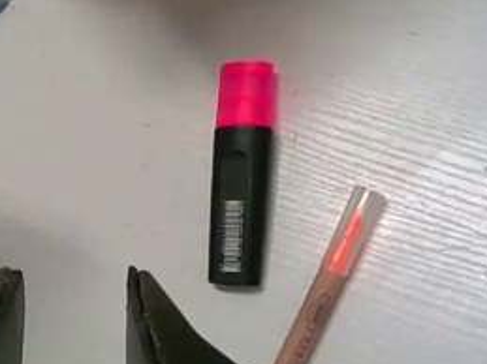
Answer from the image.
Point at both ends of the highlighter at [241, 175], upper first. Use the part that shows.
[250, 62] and [232, 287]
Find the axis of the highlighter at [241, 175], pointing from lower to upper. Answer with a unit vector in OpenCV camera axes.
[0.07, -0.98, 0.18]
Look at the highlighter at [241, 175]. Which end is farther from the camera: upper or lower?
Upper.
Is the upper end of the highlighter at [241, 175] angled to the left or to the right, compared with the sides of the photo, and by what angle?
Right by 5°.
